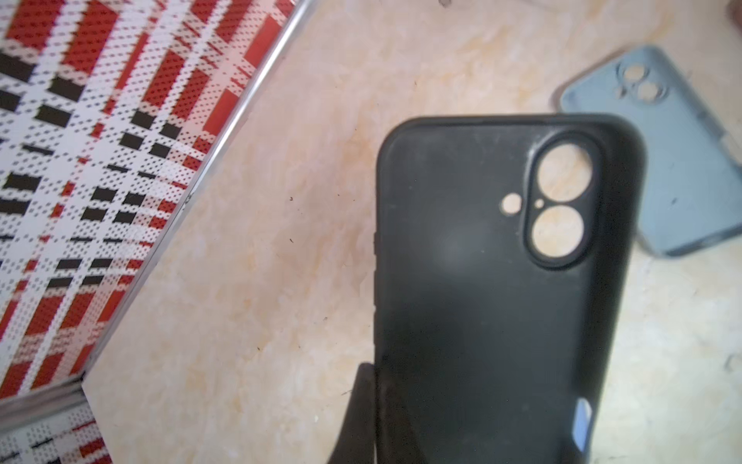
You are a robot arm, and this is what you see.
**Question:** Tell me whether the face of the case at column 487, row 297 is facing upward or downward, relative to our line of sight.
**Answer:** downward

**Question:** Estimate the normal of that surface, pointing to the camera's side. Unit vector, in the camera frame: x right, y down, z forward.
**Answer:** [-0.04, 0.23, -0.97]

